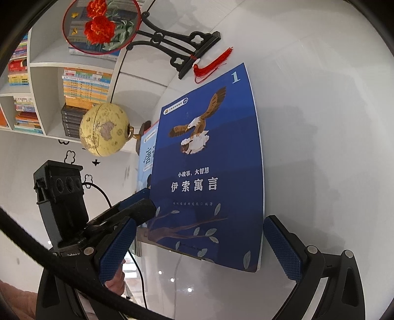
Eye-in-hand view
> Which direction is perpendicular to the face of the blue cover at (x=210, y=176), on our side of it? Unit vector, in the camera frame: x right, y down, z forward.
x=-0.67, y=-0.27, z=-0.69
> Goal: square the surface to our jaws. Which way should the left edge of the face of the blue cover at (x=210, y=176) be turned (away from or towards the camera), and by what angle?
turn it towards the camera by 42 degrees
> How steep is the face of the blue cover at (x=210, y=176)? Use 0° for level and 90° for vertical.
13 degrees
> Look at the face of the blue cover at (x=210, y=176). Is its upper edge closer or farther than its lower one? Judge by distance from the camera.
farther
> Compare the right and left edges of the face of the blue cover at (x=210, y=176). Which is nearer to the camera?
right
